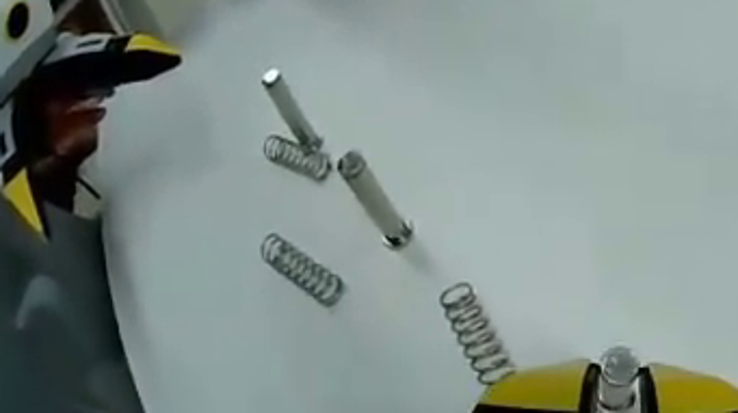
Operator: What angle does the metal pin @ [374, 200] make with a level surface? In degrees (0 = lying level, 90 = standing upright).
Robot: 89 deg
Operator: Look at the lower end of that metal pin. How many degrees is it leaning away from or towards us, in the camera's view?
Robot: Away by 51 deg
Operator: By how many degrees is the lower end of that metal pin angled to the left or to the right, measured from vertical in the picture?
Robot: Right by 34 deg
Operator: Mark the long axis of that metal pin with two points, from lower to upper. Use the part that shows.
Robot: [405, 244] and [345, 154]
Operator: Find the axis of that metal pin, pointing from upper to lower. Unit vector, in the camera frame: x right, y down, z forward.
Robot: (0.38, 0.52, 0.77)
